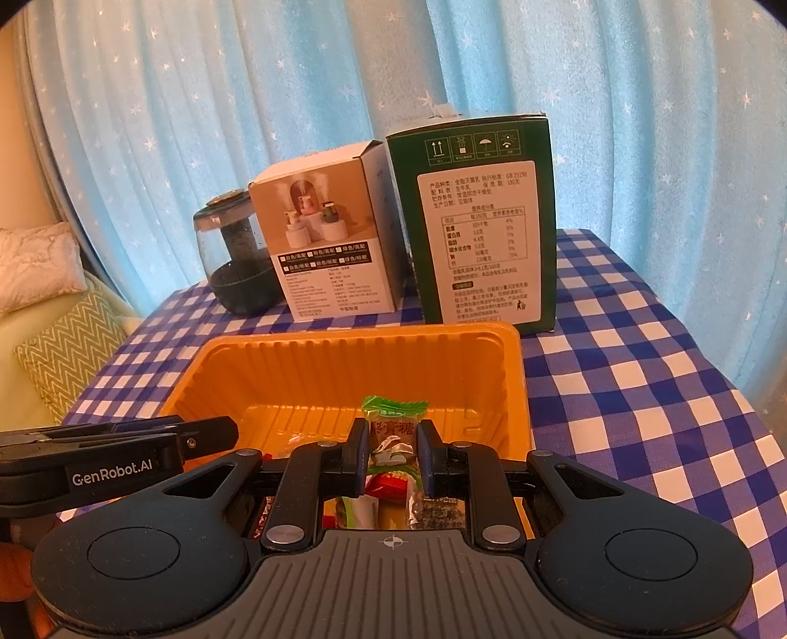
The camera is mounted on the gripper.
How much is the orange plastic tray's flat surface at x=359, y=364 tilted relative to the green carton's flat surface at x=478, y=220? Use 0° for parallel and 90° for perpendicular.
13°
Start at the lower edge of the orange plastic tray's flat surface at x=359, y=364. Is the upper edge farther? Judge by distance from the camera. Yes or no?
No
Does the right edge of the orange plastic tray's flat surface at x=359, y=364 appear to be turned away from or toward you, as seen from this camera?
Toward me
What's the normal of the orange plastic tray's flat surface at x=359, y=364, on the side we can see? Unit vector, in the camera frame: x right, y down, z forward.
[-0.21, 0.41, -0.89]
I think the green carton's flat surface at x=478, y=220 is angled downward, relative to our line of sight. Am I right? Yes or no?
Yes
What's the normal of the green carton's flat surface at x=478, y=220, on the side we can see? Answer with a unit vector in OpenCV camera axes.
[-0.02, 0.54, -0.84]
